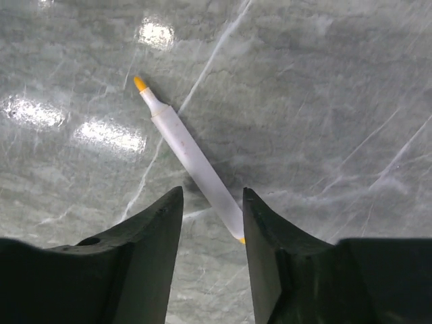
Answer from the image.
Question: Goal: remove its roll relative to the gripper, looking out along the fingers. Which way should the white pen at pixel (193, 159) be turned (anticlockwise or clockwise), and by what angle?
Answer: turn it clockwise by 33 degrees

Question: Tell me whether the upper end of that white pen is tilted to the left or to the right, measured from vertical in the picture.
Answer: left

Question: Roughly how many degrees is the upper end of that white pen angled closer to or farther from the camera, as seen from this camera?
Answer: closer by 20 degrees

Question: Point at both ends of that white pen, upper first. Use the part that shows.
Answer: (136, 76) and (248, 239)

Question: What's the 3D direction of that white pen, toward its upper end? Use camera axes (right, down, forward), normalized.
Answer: x=-0.51, y=-0.78, z=-0.35

